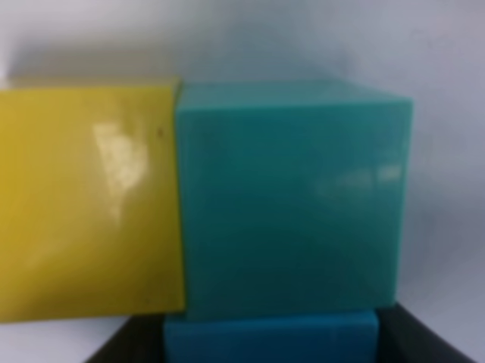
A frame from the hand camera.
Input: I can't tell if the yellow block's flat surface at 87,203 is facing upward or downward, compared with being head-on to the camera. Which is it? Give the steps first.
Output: Normal (right, down, forward): (0.07, 0.29, -0.96)
Result: downward
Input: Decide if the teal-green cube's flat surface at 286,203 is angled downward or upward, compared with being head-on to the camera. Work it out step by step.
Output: Normal (right, down, forward): (0.07, 0.31, -0.95)
Result: downward
